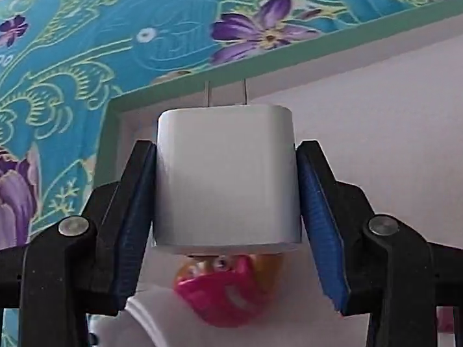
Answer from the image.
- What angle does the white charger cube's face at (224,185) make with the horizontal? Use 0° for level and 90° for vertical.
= 15 degrees
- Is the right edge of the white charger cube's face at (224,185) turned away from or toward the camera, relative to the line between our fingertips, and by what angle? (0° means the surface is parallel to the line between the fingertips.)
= Toward the camera by 8 degrees
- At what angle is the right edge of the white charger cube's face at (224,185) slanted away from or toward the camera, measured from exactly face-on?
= Toward the camera by 7 degrees
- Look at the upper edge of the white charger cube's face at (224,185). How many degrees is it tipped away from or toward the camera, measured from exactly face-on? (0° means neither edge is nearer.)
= Away from the camera by 11 degrees
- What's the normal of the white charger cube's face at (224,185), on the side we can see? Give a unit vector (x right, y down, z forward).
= x=-0.11, y=-0.22, z=-0.97
